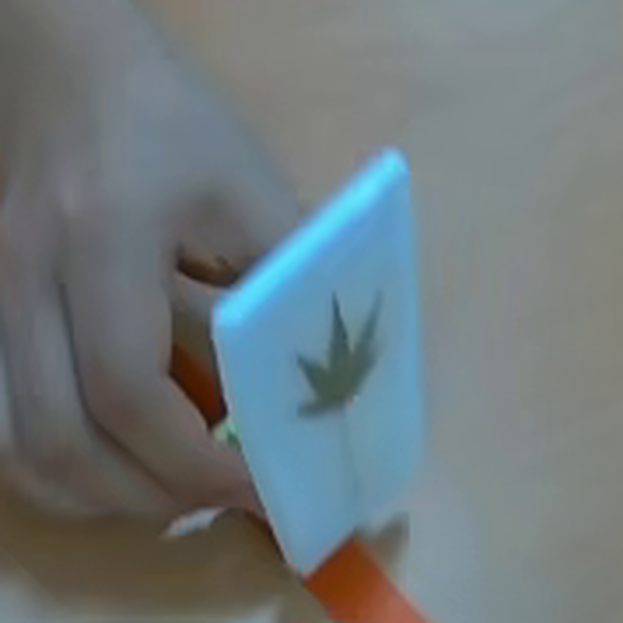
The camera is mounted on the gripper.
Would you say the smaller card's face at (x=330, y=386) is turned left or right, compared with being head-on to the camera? right
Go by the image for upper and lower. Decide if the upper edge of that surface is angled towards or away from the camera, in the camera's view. towards the camera
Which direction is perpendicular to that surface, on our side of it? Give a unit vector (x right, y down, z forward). [0.75, 0.36, -0.56]
